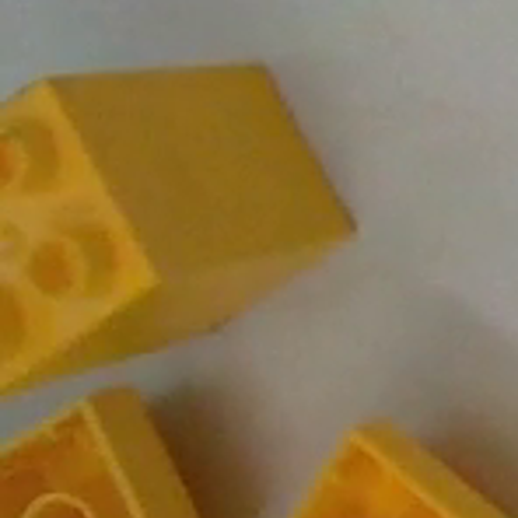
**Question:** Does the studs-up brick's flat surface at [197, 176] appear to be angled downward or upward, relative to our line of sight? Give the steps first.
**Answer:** Normal (right, down, forward): x=0.63, y=-0.46, z=-0.63
Result: upward

